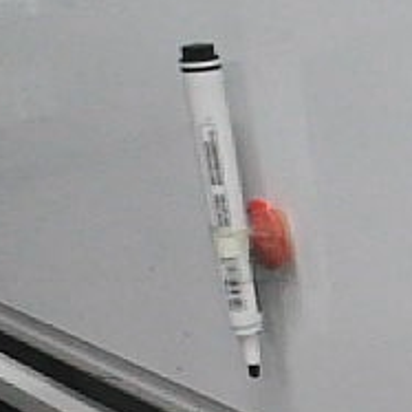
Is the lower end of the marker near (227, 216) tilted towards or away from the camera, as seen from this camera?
Away
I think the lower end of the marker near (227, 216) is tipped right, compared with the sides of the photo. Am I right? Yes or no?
Yes
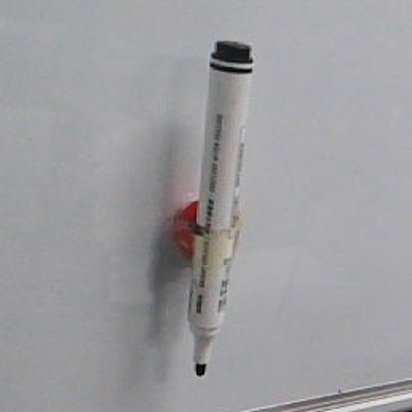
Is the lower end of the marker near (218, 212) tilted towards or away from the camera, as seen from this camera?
Away
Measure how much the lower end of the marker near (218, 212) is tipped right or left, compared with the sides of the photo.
6 deg left
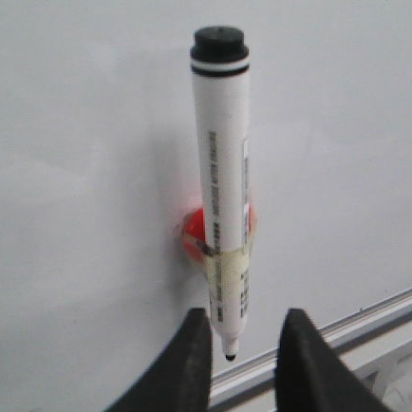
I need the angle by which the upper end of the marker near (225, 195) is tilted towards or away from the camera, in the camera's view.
37 deg towards
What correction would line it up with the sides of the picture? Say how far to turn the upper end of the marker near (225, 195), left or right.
Turn it 2 deg right
